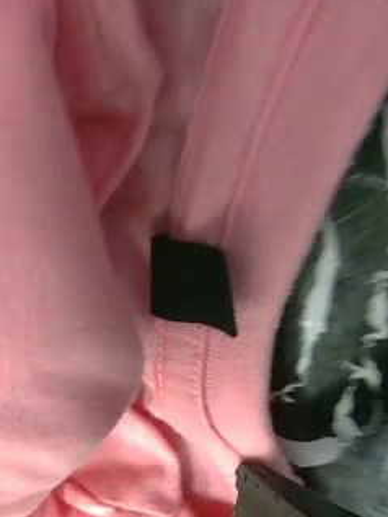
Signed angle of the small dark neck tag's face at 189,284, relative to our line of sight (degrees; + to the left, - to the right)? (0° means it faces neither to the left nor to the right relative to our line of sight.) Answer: 17
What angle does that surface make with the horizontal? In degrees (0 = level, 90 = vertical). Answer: 15°.
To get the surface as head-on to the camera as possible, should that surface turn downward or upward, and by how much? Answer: Turn it upward by 33°.
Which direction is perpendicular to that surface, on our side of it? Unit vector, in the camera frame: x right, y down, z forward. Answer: [-0.24, 0.49, -0.84]
